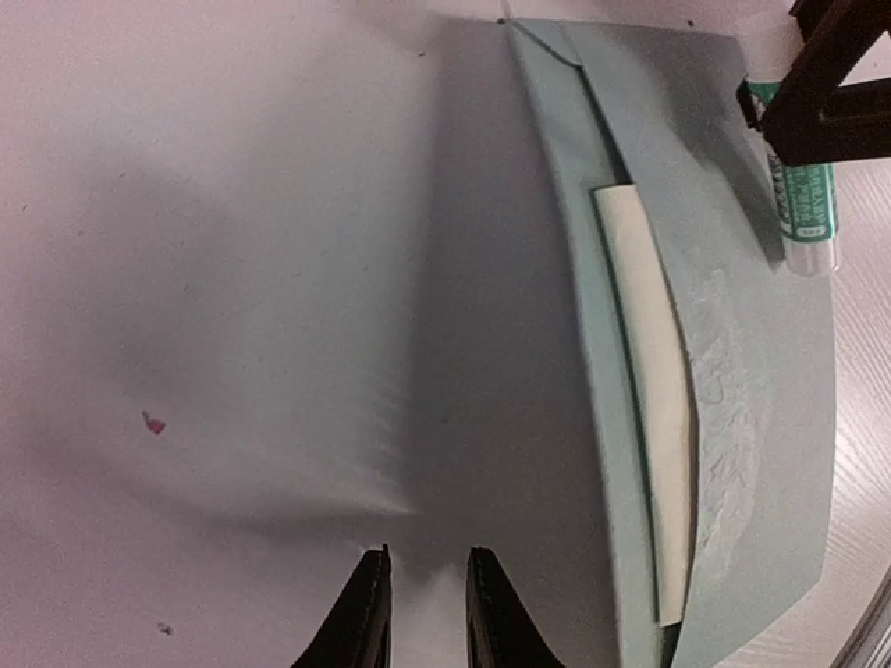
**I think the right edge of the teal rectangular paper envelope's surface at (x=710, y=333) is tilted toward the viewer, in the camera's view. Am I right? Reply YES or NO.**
NO

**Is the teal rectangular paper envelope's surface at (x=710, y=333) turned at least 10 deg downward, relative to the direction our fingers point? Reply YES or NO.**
NO

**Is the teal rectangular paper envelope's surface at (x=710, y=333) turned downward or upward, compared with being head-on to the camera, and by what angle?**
5 deg down.

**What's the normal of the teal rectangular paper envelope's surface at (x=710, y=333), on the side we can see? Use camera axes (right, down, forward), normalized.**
x=0.21, y=0.06, z=-0.98

